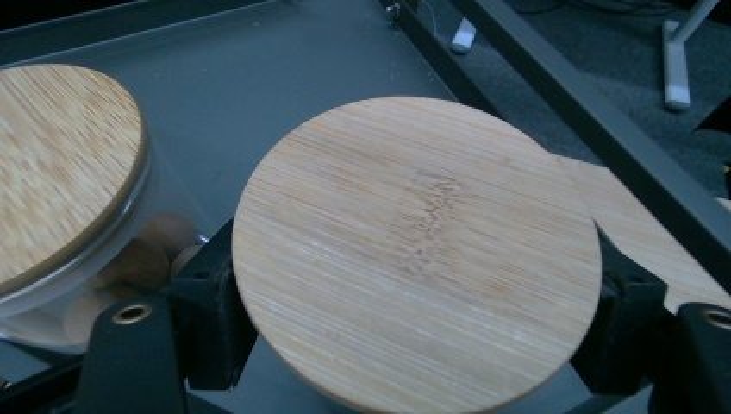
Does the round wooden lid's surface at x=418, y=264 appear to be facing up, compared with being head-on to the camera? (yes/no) yes
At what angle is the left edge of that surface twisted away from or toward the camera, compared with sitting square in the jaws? 1° away from the camera
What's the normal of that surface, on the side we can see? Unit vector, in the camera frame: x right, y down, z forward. [-0.01, -0.46, -0.89]
